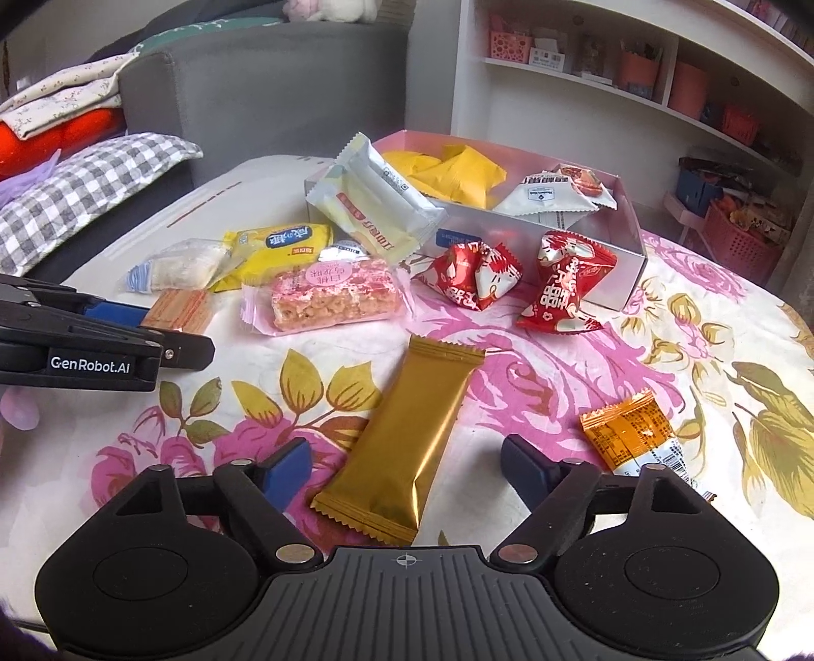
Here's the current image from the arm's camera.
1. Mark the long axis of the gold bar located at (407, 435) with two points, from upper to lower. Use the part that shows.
(449, 332) and (364, 536)
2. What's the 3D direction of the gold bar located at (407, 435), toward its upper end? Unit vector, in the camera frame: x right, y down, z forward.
[0.33, -0.63, 0.70]
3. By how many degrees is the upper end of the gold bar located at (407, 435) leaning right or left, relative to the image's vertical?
right by 23°
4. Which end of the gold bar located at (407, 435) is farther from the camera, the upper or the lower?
upper
